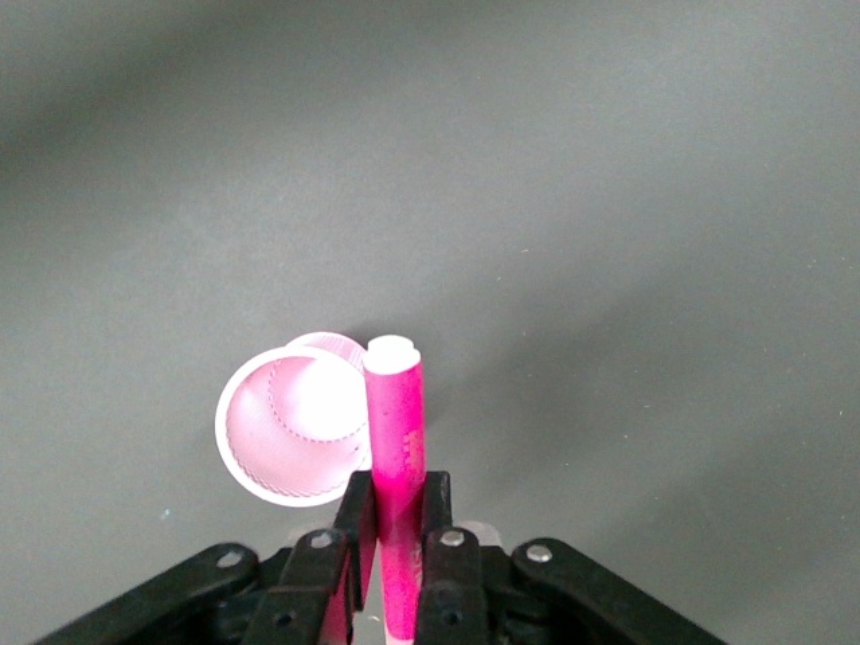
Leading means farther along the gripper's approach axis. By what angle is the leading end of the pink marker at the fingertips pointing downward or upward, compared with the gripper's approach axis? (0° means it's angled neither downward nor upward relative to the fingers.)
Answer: down by 75°
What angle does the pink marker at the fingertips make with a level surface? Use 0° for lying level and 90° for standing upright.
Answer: 13°
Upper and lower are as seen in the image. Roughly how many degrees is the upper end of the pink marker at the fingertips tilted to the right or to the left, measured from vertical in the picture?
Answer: left by 1°
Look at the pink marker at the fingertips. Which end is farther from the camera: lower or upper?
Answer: lower
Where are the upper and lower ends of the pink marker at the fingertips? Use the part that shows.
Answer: <394, 336> and <401, 644>
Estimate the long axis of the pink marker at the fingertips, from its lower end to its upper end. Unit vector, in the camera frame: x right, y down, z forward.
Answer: [0.00, -0.95, -0.33]
